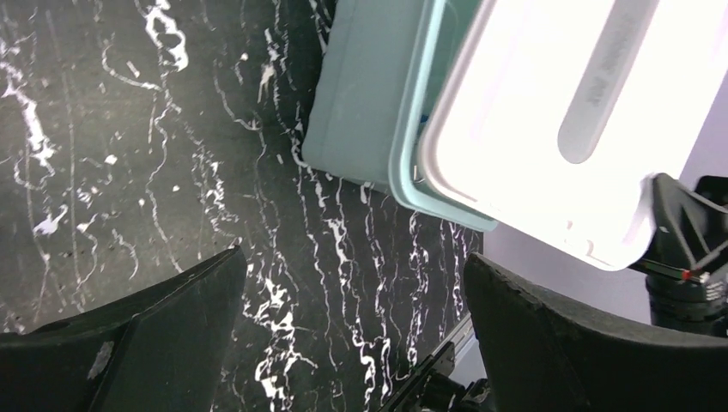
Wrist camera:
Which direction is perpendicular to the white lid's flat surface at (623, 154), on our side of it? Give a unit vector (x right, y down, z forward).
x=0.29, y=0.12, z=-0.95
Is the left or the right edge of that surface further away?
The right edge
